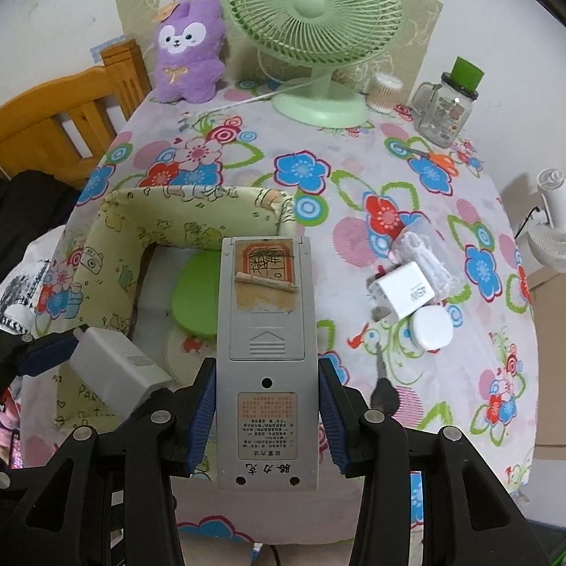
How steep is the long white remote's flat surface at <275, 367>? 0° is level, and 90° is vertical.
5°
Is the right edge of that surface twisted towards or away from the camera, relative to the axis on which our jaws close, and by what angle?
Towards by 4°
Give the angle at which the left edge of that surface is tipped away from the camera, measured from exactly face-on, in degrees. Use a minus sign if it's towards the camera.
2
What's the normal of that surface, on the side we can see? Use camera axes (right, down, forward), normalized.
[0.00, -0.33, -0.94]
